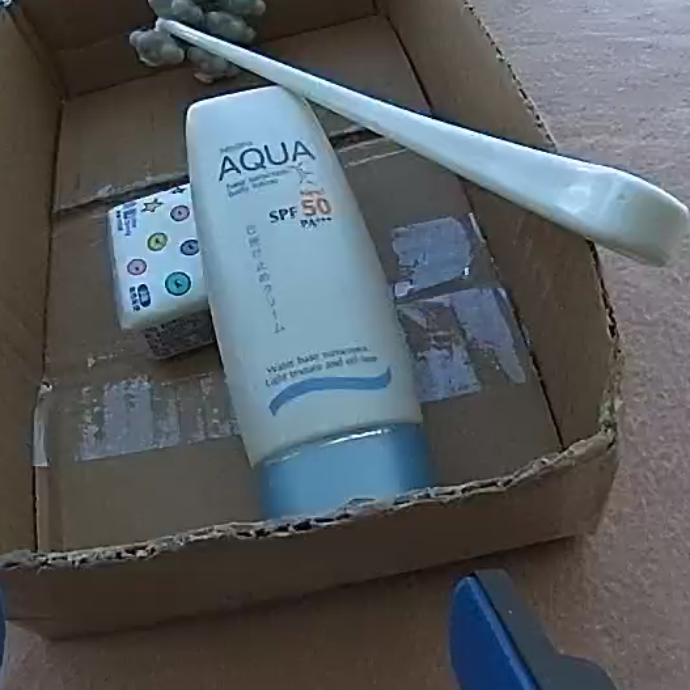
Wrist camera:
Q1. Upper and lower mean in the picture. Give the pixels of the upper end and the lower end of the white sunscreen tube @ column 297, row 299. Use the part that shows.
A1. column 232, row 91 and column 358, row 508

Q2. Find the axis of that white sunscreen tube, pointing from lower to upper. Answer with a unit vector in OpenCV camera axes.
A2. (-0.28, -0.89, 0.36)

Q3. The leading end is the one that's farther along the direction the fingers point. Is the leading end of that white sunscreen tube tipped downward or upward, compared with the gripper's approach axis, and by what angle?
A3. up by 53 degrees

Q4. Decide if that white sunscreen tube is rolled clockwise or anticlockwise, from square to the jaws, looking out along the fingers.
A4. anticlockwise

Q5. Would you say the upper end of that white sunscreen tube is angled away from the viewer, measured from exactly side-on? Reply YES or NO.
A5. YES

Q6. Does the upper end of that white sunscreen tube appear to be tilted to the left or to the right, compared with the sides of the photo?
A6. left

